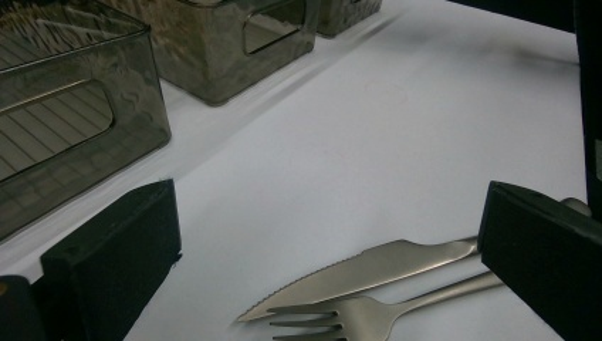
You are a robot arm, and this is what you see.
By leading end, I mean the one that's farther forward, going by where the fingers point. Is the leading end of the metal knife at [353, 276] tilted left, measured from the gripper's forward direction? No
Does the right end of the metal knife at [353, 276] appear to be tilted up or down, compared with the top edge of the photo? Up
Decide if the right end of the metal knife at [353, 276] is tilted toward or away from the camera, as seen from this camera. Away
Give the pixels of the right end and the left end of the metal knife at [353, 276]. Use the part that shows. [477, 240] and [235, 309]
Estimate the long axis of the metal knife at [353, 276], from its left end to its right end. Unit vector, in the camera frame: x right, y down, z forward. x=0.94, y=-0.16, z=0.29
